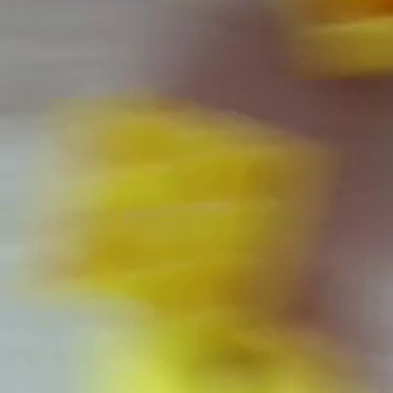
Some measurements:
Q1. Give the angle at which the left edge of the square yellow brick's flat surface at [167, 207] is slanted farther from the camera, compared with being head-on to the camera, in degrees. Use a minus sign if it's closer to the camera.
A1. 7

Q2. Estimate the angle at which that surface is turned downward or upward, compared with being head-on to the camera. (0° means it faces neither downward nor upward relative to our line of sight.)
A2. Up by 3 degrees

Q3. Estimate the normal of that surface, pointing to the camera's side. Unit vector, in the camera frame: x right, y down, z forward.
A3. x=-0.10, y=-0.06, z=-0.99

